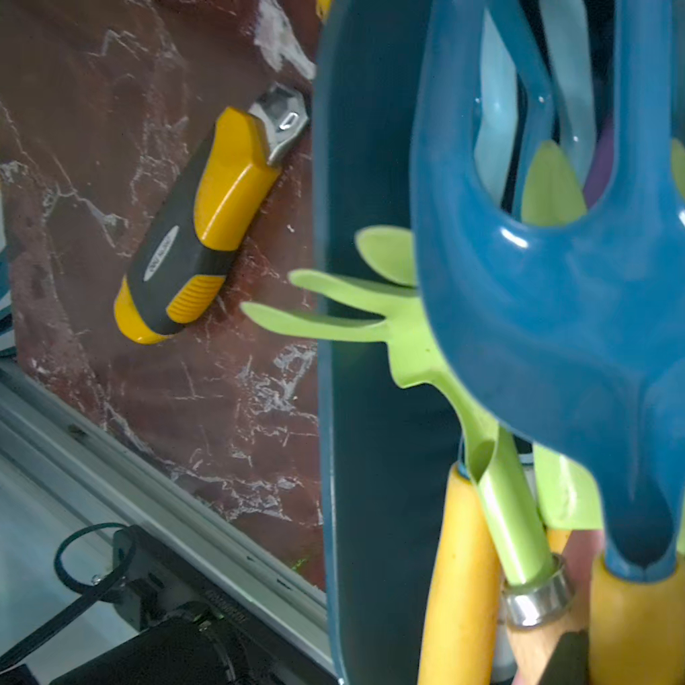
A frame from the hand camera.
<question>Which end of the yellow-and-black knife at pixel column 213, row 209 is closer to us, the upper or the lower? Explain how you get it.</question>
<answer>Ends: upper column 282, row 79; lower column 141, row 343
Axis, lower to upper (right, down, forward): [0.46, -0.69, -0.57]
Result: Upper</answer>
